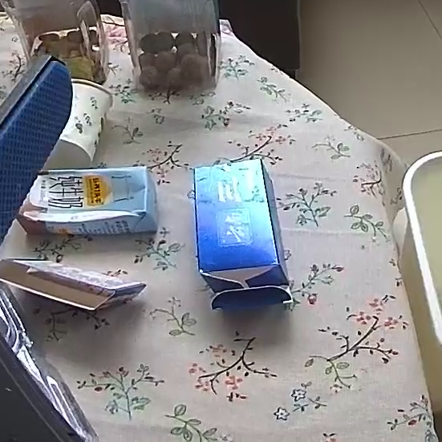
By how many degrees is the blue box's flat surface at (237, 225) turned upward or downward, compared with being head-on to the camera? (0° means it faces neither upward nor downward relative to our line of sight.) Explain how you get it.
Normal (right, down, forward): [-0.12, -0.54, -0.83]
Result: 33° upward
